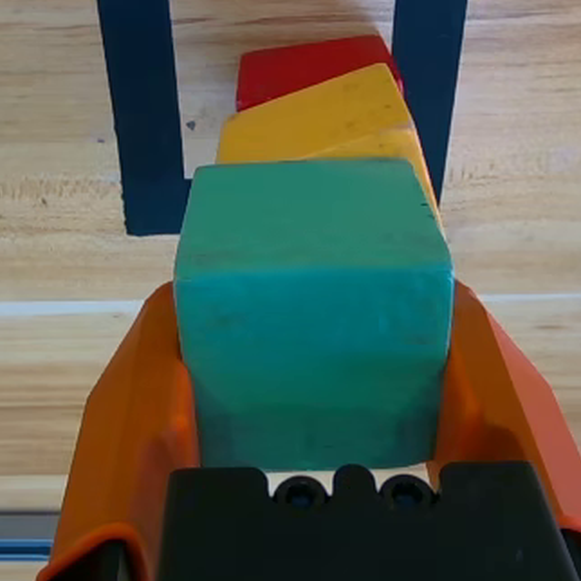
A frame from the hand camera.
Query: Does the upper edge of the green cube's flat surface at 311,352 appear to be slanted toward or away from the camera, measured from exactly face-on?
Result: toward
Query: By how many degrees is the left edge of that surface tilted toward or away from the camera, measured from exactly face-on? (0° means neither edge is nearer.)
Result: 3 degrees toward
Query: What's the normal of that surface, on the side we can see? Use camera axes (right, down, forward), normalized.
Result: [0.02, 0.52, -0.85]
